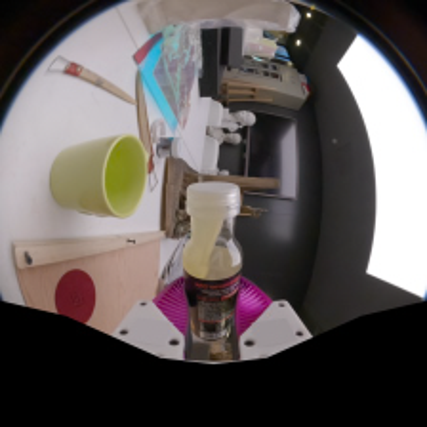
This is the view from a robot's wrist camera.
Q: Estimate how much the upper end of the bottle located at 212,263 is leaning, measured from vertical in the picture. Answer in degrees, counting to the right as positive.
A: -1
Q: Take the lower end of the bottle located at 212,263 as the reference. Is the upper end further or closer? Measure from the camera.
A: closer
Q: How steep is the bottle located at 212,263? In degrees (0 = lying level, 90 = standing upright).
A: 6°
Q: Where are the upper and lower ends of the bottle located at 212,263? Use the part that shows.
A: 212,181 and 214,342
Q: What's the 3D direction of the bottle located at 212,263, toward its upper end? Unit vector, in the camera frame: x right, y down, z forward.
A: [-0.01, -0.97, -0.23]
